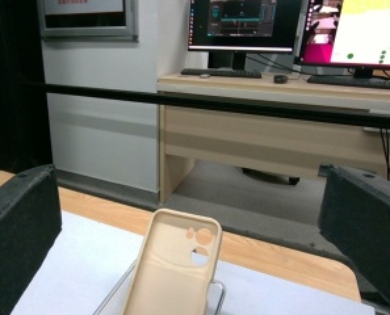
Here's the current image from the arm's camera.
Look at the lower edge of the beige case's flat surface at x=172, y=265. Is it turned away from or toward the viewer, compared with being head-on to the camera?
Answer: toward
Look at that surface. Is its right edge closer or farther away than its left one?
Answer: closer
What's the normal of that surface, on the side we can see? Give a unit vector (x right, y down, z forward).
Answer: (-0.10, -0.52, -0.85)
